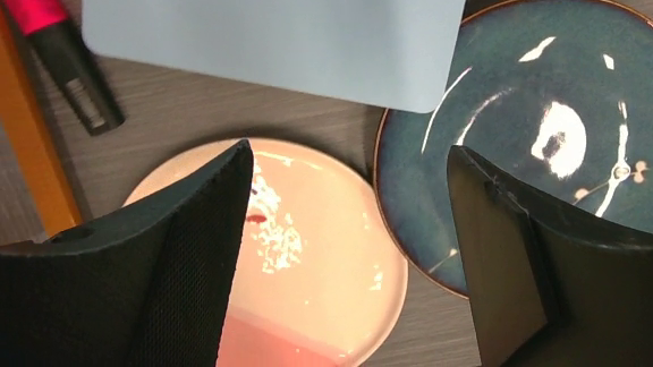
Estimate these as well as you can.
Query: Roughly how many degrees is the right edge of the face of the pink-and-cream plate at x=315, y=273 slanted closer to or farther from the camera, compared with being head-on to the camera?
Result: closer by 5 degrees
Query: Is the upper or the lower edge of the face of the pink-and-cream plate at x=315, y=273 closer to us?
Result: upper
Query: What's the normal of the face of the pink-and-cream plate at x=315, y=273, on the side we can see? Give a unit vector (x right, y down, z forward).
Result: x=-0.06, y=0.42, z=-0.90
